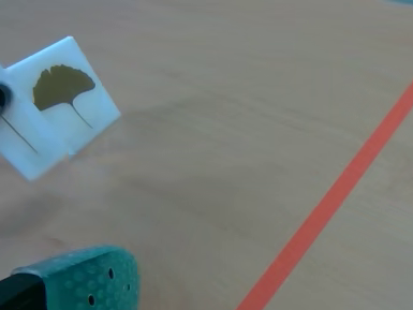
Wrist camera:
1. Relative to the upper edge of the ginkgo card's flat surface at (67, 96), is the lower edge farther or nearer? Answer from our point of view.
Farther
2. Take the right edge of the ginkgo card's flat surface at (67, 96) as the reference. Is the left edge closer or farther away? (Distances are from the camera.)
Closer
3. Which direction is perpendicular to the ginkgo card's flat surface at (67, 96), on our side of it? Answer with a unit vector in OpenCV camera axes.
[0.71, 0.29, -0.64]
